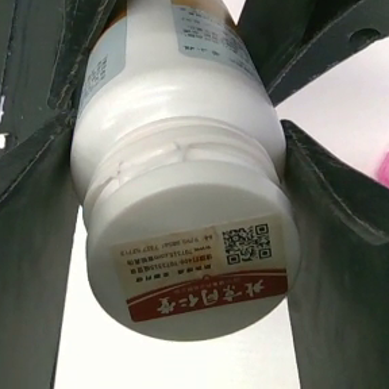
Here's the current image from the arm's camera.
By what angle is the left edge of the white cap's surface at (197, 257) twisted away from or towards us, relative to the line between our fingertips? 6 degrees towards
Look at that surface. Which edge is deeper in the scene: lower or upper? lower
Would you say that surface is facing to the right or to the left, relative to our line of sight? right
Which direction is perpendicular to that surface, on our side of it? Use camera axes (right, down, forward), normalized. [0.12, 0.61, -0.78]
